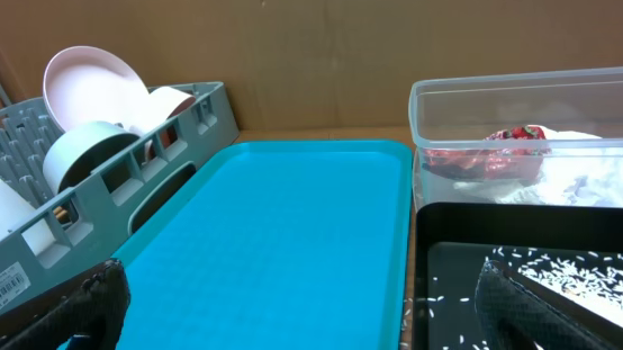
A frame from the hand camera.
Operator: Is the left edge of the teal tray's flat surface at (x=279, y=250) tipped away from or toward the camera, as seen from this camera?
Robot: Away.
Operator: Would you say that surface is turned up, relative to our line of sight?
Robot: Yep.
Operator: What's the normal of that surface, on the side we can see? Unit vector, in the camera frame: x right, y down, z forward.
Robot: [-0.13, -0.86, -0.50]
